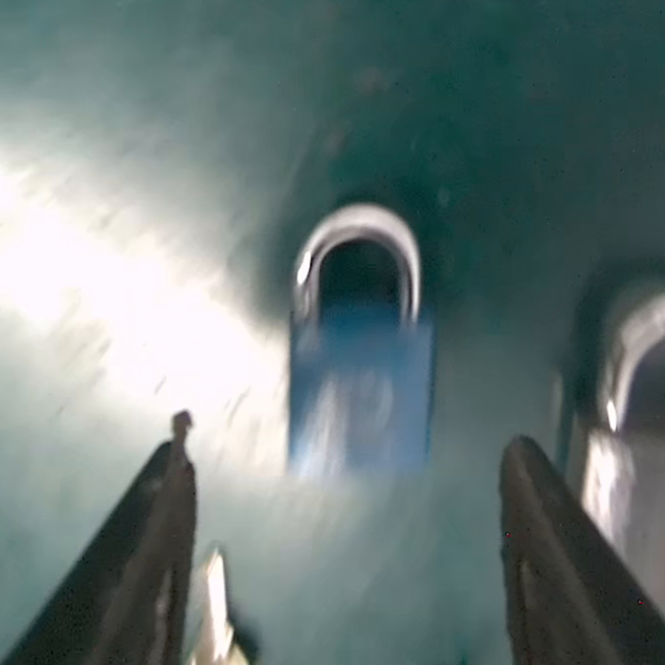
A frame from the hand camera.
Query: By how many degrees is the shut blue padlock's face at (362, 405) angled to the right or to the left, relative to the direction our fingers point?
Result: Left by 1°
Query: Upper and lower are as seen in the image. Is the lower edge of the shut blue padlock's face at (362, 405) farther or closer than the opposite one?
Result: Farther
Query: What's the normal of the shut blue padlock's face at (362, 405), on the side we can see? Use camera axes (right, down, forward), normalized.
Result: x=-0.02, y=0.44, z=-0.90
